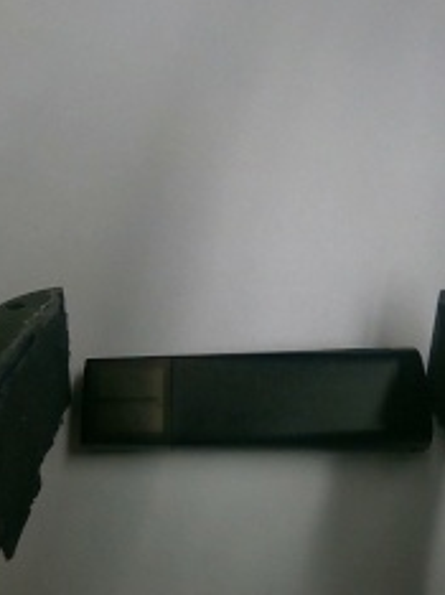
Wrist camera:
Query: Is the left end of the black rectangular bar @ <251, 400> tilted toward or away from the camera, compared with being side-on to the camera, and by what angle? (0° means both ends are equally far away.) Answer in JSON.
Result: {"direction": "toward", "degrees": 3}
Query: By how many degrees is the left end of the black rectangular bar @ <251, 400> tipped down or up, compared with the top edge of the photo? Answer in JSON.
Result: {"direction": "none", "degrees": 0}
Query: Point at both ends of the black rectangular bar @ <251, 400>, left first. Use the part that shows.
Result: <82, 399> and <429, 400>
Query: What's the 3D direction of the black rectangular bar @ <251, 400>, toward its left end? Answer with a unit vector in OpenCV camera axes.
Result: [-1.00, 0.00, 0.00]
